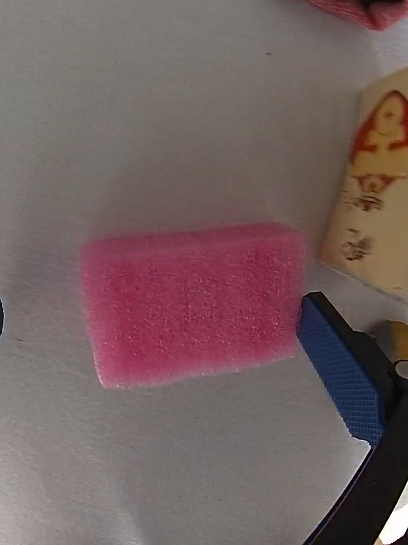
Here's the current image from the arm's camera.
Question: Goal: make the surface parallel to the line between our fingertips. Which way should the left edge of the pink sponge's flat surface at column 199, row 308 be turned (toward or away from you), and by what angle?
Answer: Turn it away from me by 4 deg.

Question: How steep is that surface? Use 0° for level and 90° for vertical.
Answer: 1 deg.

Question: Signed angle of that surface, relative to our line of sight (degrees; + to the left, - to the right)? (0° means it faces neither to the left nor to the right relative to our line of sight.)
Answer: -14

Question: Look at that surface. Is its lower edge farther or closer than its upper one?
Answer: Farther.

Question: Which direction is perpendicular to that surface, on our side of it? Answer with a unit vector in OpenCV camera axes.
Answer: x=0.25, y=0.24, z=-0.94

